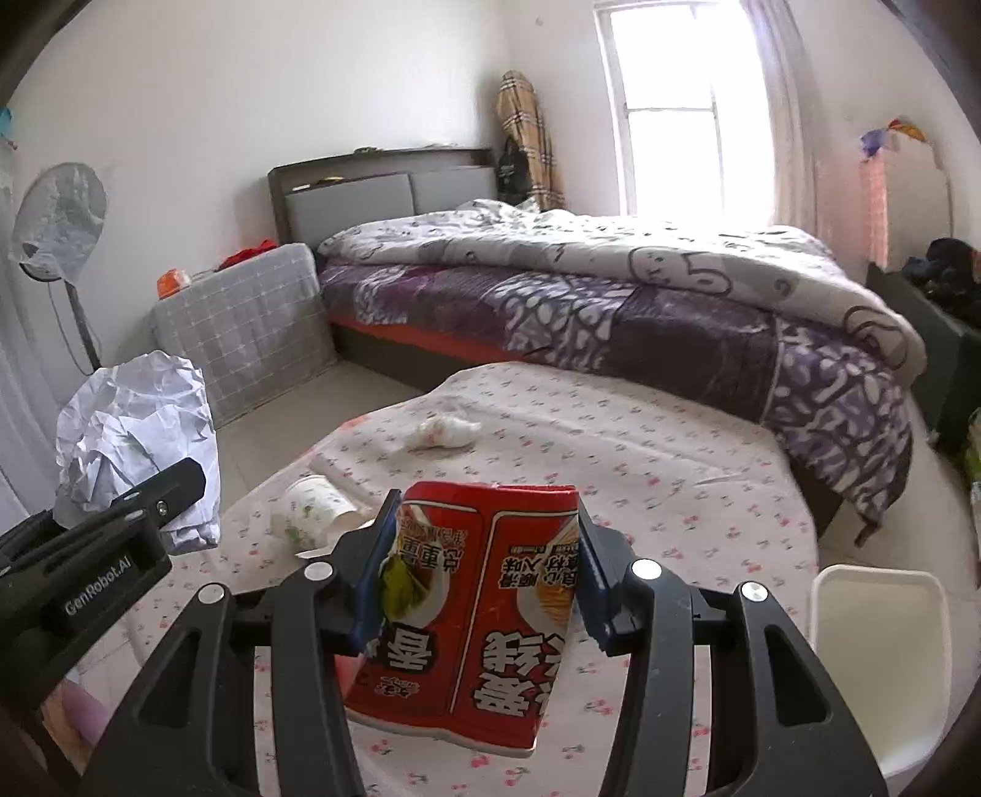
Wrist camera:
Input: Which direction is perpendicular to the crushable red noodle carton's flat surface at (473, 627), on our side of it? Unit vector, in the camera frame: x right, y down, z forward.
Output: (0.03, -0.25, -0.97)
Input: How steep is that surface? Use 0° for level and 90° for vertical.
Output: 44 degrees
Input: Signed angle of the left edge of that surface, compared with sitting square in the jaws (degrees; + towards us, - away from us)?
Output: 1
